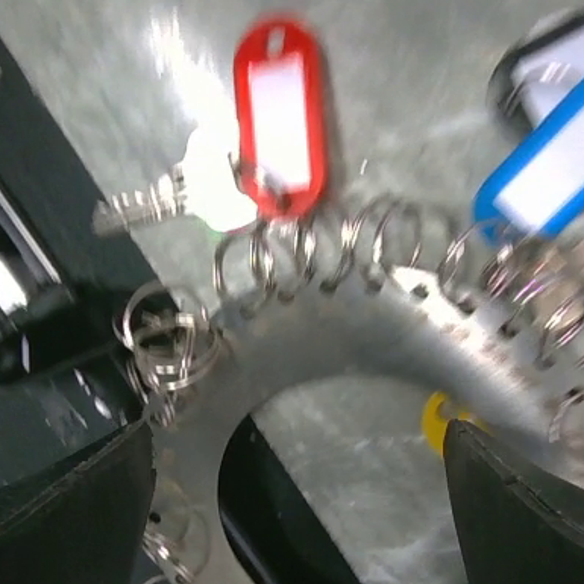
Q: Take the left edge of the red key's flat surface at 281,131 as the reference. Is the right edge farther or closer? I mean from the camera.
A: closer
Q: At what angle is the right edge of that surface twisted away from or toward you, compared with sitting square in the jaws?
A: 13 degrees toward
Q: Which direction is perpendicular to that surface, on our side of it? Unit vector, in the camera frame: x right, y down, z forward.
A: [-0.28, 0.00, -0.96]
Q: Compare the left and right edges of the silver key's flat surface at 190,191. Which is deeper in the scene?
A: left
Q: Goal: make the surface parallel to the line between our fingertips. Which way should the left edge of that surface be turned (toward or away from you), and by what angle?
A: turn it 11 degrees toward me
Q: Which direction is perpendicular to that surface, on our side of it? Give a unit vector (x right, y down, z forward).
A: [-0.24, 0.14, -0.96]
